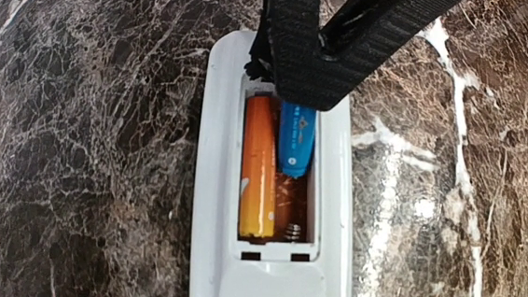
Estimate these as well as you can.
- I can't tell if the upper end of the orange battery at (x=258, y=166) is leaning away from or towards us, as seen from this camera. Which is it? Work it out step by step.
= Ends: upper (x=261, y=96); lower (x=255, y=237)
Axis, lower to upper (right, down, forward): [0.04, -0.95, 0.31]
Result: away from us
